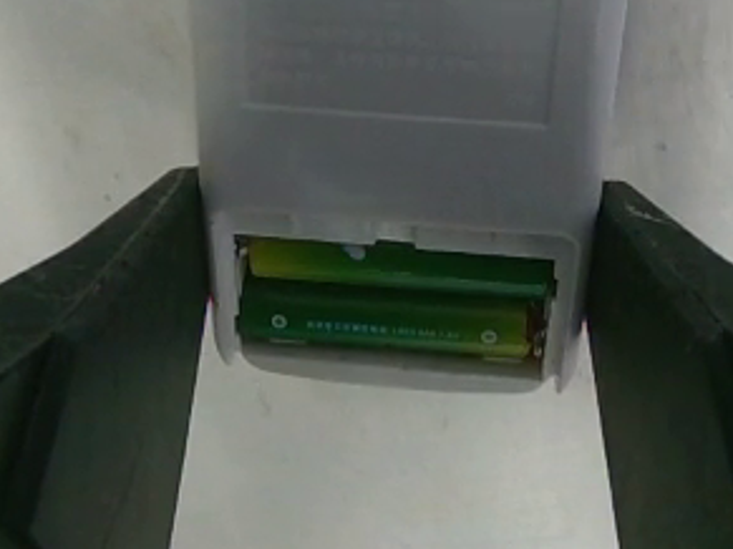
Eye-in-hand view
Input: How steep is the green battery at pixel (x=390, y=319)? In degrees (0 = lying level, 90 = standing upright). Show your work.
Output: Ends: right (x=540, y=331); left (x=240, y=307)
Axis, left to right (right, down, forward): x=0.99, y=0.08, z=-0.09
Up: x=-0.12, y=0.68, z=-0.73
Result: 0°.
